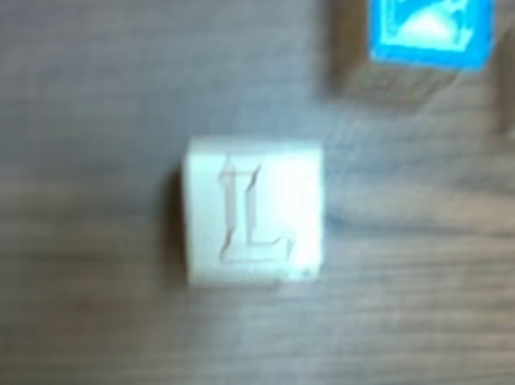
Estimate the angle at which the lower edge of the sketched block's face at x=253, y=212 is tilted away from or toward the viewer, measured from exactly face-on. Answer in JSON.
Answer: {"direction": "toward", "degrees": 3}
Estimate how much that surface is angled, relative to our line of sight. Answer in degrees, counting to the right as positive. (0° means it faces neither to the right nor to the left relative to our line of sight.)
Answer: 6
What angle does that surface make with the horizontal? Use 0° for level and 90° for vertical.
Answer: 1°
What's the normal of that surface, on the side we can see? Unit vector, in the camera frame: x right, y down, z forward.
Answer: x=0.11, y=-0.09, z=-0.99
